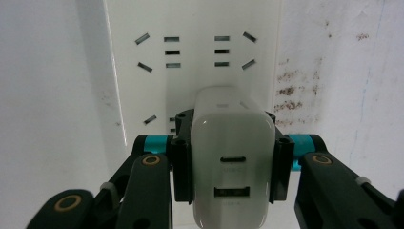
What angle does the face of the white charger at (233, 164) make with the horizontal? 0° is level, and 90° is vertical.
2 degrees
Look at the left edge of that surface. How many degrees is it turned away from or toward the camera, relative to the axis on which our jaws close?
toward by 3 degrees
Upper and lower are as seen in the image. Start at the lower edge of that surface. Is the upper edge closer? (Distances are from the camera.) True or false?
true
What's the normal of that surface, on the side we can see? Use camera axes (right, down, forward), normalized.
x=0.05, y=0.28, z=-0.96
